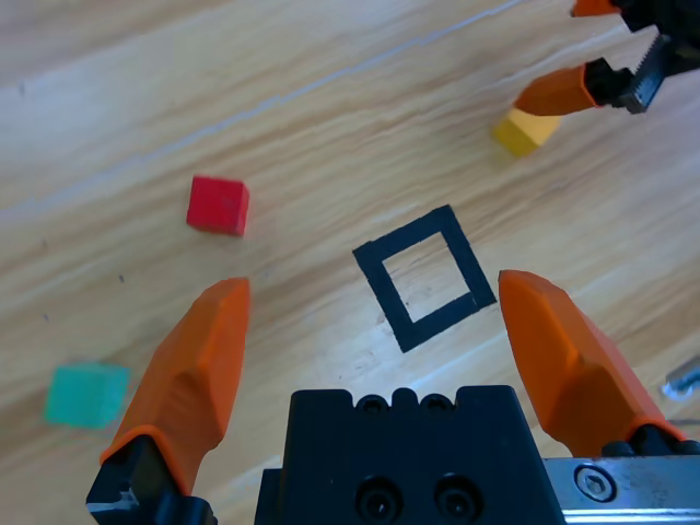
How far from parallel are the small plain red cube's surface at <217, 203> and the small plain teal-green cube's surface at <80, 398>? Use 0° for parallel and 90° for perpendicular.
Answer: 4°.
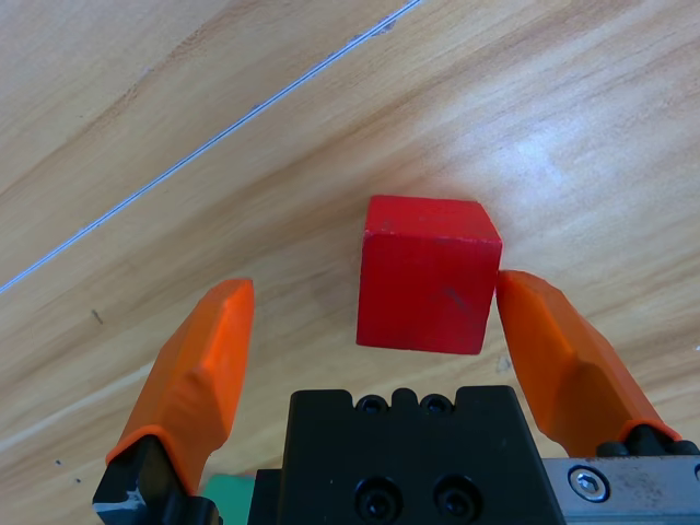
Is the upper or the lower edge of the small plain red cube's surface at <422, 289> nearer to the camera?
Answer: Upper.
